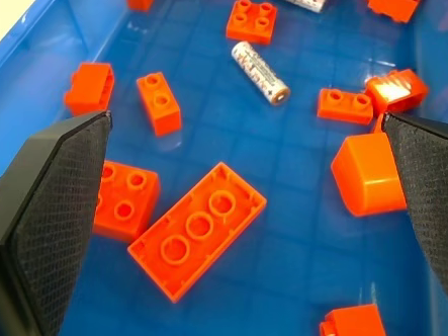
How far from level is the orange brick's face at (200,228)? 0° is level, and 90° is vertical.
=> 4 deg
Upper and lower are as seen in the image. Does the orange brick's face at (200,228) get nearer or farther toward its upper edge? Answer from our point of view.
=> farther
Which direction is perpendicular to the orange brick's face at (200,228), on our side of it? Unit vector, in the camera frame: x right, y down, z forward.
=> x=0.09, y=-0.44, z=-0.89
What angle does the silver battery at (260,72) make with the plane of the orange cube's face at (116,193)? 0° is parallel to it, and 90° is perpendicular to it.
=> 6 deg
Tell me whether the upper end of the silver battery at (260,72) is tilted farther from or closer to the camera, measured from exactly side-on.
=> farther from the camera
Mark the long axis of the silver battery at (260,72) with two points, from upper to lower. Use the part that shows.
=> (236,44) and (284,101)
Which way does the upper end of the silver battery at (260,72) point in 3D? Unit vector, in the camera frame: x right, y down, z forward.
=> x=-0.51, y=-0.77, z=0.40
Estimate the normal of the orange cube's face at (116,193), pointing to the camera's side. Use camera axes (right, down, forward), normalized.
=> x=-0.01, y=-0.34, z=-0.94
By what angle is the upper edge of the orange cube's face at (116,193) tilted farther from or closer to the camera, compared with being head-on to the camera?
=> farther from the camera by 18 deg
